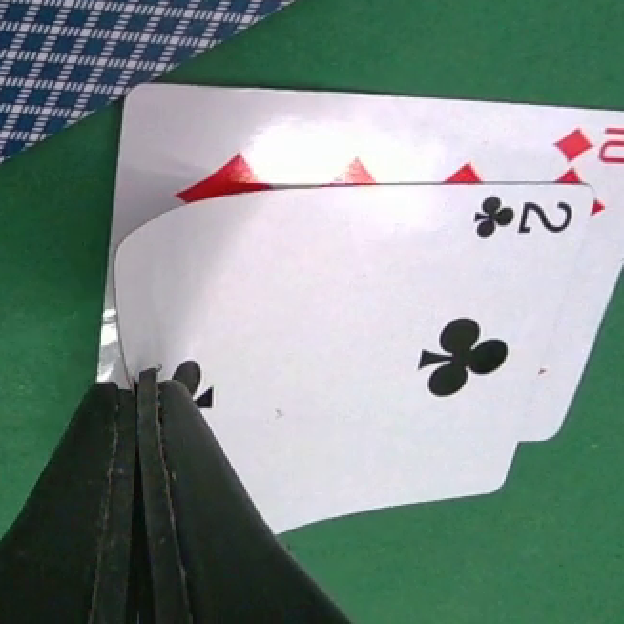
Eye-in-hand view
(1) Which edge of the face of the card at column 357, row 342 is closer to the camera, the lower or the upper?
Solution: upper
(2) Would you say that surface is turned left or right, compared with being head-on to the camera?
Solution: right
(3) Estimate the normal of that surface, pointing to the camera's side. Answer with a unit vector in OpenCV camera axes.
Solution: (0.36, 0.52, -0.77)
